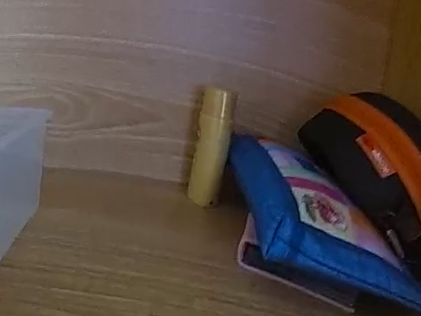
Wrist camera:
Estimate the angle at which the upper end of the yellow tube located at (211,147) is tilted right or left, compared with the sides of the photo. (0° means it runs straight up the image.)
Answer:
10° right.
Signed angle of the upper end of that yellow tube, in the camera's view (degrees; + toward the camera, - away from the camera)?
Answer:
12
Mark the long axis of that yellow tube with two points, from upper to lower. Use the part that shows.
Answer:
(220,87) and (200,206)
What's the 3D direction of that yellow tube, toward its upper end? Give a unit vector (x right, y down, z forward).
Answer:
x=0.20, y=-0.95, z=-0.23
